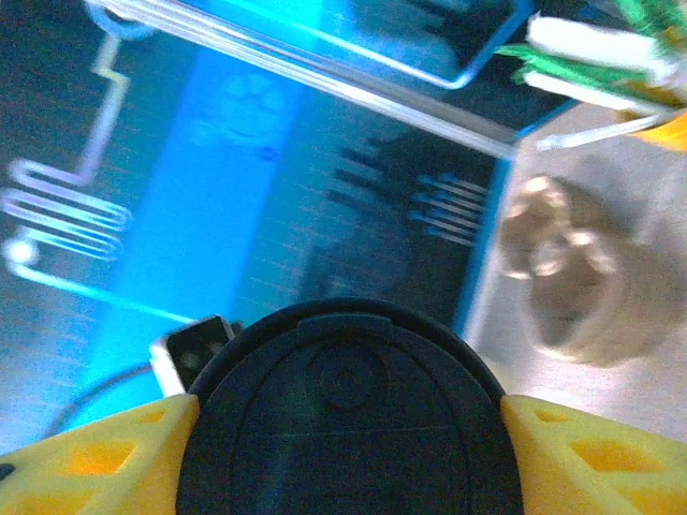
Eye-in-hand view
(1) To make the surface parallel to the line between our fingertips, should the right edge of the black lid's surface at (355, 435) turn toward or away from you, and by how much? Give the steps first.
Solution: Normal (right, down, forward): (0.02, -0.46, -0.89)
Line between the fingertips: (1.00, -0.01, -0.01)
Result: Turn it toward me by 2 deg
